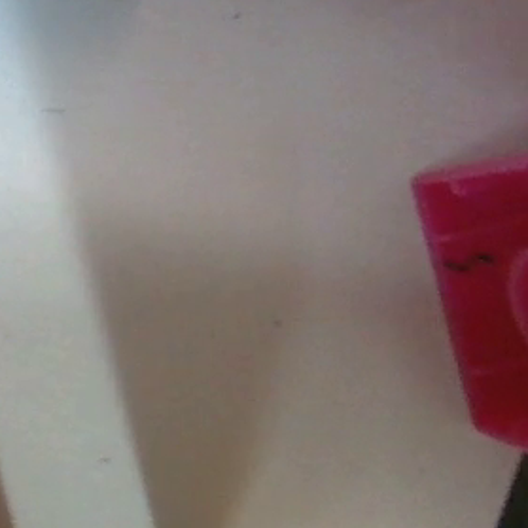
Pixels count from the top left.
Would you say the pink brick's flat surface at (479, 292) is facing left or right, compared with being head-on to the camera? left
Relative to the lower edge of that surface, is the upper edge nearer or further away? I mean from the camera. nearer
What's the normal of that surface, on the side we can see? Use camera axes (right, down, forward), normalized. x=-0.76, y=0.24, z=-0.61
